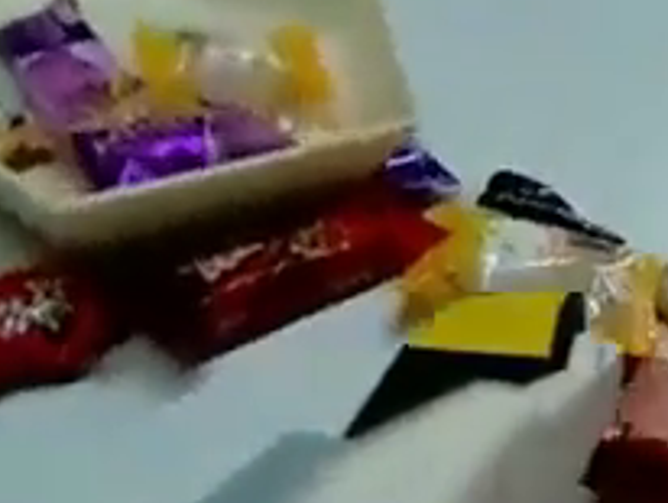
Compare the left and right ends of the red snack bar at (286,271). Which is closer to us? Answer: the left end
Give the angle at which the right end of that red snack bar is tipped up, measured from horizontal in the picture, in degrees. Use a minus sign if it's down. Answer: 23
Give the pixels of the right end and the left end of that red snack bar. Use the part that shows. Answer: (431,208) and (143,329)
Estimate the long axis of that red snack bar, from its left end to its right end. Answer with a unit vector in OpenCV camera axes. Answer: x=0.79, y=-0.36, z=0.49
